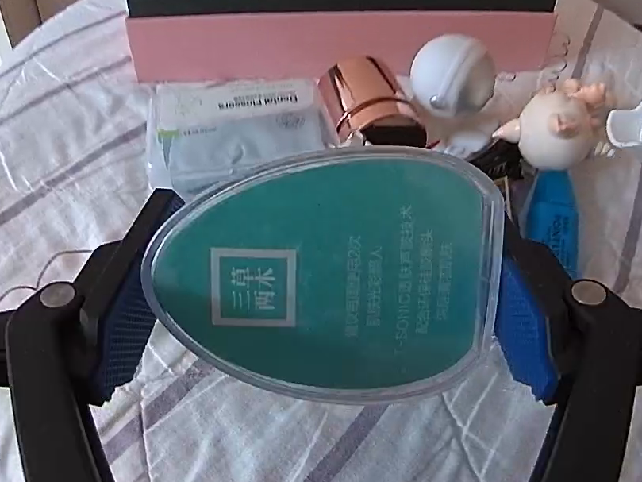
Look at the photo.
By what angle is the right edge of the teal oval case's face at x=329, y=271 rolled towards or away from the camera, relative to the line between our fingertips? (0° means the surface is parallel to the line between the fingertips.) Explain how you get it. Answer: Normal (right, down, forward): [0.04, -0.04, -1.00]
Line between the fingertips: [1.00, 0.00, 0.02]
Result: 1 deg away from the camera
